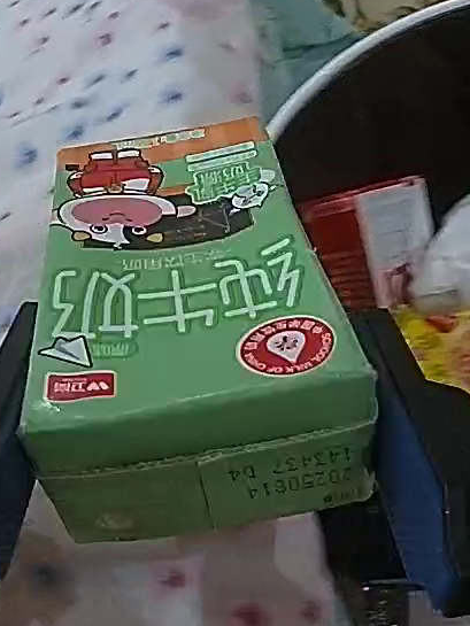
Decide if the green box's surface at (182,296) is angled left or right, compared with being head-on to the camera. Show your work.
Normal (right, down, forward): [-0.11, -0.74, -0.66]
Result: left
